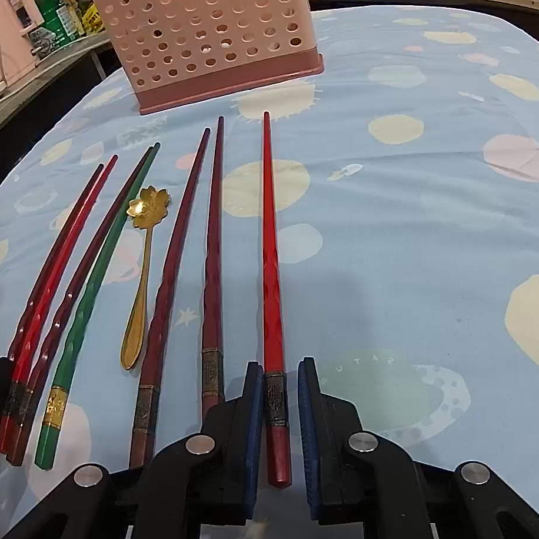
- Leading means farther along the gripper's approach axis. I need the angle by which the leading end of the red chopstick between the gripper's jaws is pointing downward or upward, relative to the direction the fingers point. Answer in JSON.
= {"direction": "up", "degrees": 37}
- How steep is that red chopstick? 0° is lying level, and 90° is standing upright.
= 1 degree
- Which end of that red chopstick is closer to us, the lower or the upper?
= Lower
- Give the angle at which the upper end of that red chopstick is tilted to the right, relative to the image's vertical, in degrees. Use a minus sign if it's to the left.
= -2
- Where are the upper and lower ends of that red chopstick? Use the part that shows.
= <266, 112> and <279, 487>
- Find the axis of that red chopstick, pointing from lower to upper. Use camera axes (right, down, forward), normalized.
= x=-0.02, y=-0.76, z=0.65
